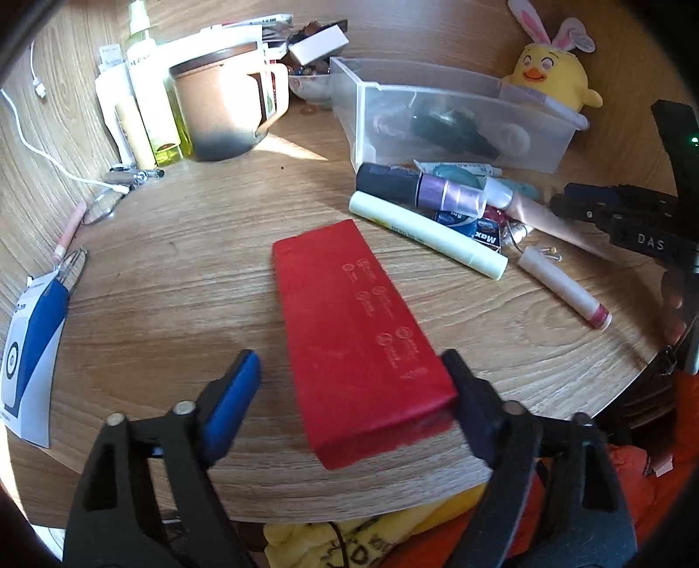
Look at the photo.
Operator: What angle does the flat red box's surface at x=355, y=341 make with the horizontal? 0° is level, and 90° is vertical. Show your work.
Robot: Normal (right, down, forward): x=-0.14, y=-0.71, z=-0.69
Up: x=0.00, y=-0.56, z=-0.83
Result: 14°
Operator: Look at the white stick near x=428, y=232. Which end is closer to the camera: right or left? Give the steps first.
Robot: Ends: right x=504, y=271; left x=350, y=199
Axis, left to right (right, down, forward): x=0.82, y=0.46, z=-0.35
Result: Right
